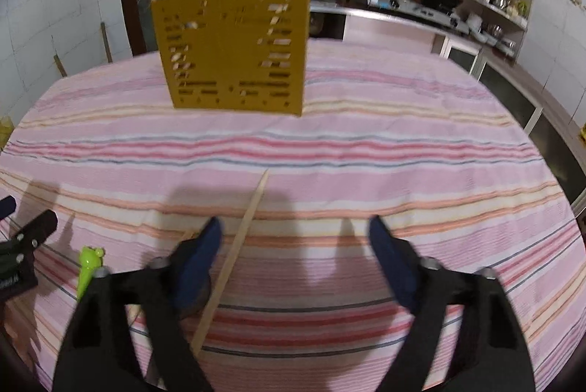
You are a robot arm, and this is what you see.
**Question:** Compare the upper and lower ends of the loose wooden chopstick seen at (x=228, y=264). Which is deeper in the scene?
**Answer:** The upper end.

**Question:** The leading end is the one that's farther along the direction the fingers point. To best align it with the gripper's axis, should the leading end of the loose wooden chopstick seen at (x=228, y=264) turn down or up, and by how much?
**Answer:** Turn it 32° down.

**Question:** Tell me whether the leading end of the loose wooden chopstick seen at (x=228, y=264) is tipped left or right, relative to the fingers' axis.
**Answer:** Right.

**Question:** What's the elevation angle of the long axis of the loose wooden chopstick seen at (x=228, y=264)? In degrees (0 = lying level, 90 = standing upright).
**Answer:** 1°.

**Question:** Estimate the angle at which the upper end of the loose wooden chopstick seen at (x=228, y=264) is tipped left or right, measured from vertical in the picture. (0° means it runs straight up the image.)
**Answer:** 22° right.

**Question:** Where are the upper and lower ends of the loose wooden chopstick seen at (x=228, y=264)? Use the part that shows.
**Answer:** (x=268, y=171) and (x=192, y=356)

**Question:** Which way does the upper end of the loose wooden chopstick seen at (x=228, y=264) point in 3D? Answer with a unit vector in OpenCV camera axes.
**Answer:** (0.26, -0.81, 0.53)

